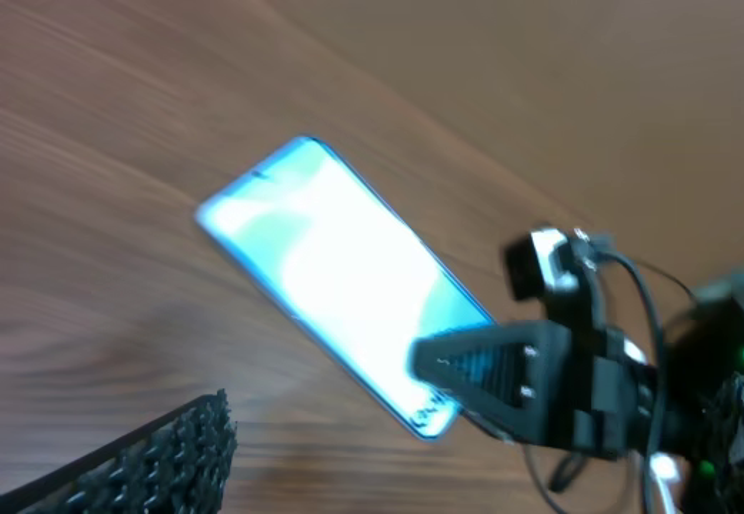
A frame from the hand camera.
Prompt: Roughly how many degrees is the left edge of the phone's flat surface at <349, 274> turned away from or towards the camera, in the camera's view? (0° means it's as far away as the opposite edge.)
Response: 16° towards the camera

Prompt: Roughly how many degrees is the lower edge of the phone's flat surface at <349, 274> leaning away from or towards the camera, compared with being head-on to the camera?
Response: 13° towards the camera

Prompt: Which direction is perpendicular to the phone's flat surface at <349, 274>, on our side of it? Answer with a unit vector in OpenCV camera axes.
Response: [0.31, -0.25, -0.92]

